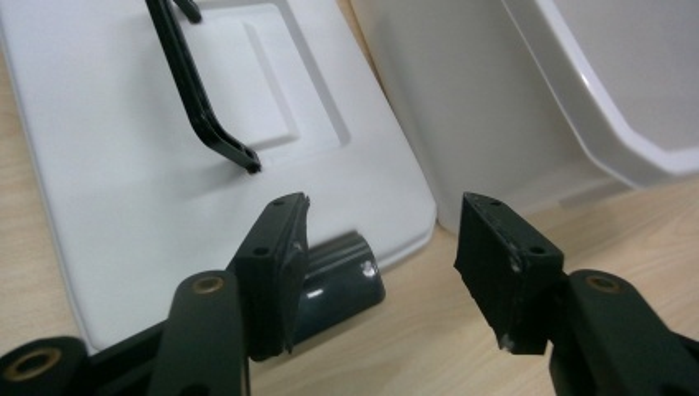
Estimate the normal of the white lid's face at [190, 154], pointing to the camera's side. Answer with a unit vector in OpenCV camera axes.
(0.27, -0.34, -0.90)

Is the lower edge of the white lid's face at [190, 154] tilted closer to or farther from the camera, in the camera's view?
Closer.

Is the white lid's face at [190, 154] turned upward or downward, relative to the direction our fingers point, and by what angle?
38° up.

